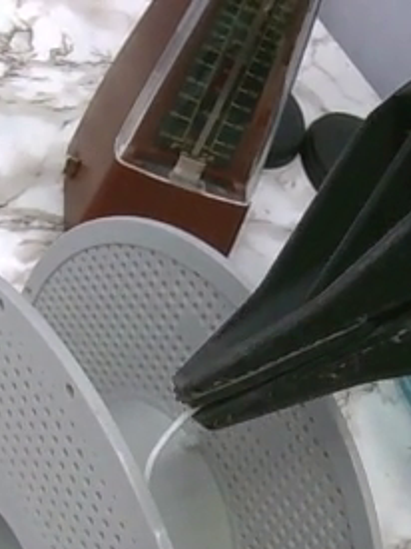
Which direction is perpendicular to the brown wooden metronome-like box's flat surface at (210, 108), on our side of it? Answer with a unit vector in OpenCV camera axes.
x=0.17, y=0.60, z=-0.78
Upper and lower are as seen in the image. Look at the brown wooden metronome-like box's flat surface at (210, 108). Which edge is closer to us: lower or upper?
upper
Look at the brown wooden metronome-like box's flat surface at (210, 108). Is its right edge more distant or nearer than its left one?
more distant
